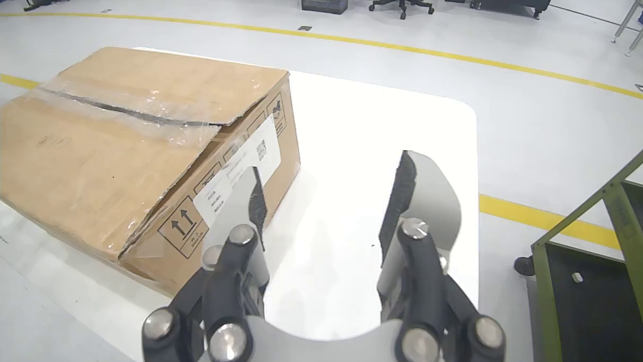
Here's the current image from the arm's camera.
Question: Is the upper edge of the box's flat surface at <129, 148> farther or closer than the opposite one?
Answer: Farther

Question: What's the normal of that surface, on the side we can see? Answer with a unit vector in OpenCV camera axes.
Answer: [-0.04, -0.62, -0.79]

